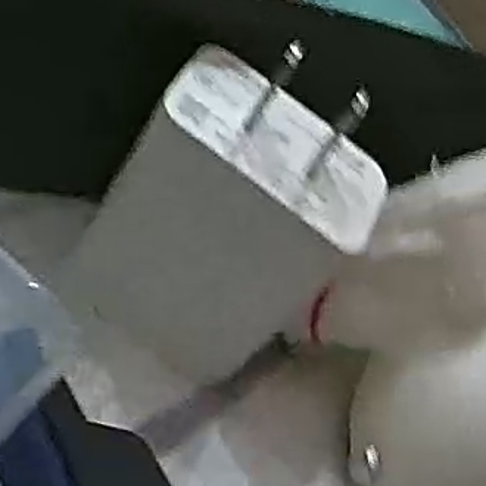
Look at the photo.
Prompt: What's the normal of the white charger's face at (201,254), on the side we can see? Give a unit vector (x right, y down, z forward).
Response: x=-0.31, y=0.61, z=-0.73

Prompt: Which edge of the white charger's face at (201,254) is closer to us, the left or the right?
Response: The right edge.

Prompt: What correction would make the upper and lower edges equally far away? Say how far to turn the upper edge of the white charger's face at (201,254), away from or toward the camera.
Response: Turn it away from the camera by 41 degrees.

